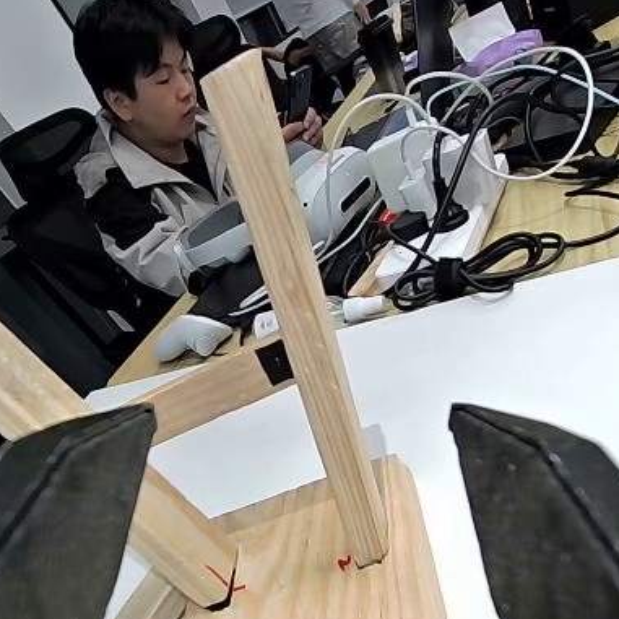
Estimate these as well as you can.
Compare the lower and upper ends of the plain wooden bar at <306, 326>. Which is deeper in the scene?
lower
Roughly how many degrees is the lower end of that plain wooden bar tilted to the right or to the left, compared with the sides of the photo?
17 degrees right
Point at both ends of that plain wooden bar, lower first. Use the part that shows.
<377, 562> and <227, 60>
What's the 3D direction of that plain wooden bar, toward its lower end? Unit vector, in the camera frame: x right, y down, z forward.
(0.27, 0.93, 0.26)
